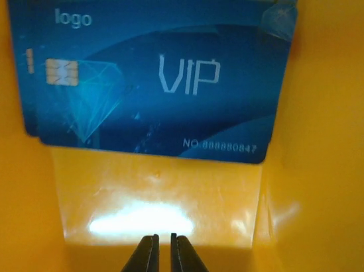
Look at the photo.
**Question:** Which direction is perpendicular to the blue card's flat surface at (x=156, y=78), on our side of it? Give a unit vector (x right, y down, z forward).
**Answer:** (0.02, 0.27, -0.96)

